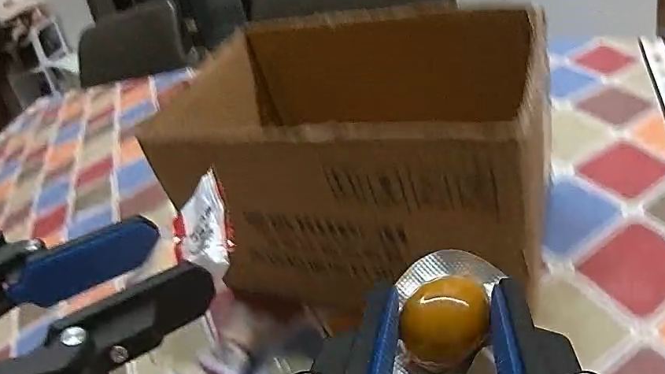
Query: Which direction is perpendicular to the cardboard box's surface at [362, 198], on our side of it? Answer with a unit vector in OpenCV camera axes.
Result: x=-0.37, y=0.67, z=-0.64
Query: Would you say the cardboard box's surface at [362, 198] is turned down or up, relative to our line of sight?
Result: down
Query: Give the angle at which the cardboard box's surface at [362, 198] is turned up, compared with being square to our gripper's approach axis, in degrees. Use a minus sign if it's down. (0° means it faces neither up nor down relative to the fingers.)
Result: -26
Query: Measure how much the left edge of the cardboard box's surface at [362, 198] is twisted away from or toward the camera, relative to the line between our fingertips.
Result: away from the camera by 12°
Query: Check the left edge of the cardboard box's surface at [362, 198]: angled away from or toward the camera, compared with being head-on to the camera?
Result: away from the camera
